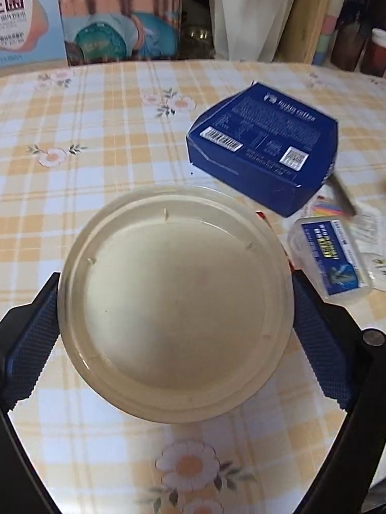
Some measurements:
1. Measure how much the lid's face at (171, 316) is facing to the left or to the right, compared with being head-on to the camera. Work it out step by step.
Normal (right, down, forward): (0.08, -0.26, -0.96)
Result: 1° right.
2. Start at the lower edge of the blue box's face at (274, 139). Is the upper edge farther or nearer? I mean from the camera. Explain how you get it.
Normal (right, down, forward): (0.11, -0.47, -0.87)
Result: Farther.
